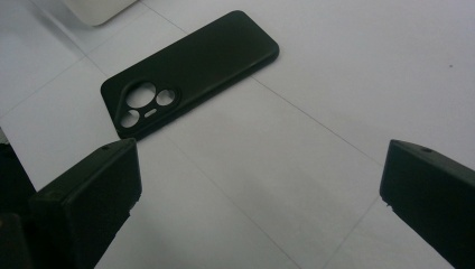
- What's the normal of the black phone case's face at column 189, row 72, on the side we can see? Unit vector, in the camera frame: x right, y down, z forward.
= [-0.12, -0.42, -0.90]
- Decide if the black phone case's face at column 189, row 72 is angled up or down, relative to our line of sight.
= Up
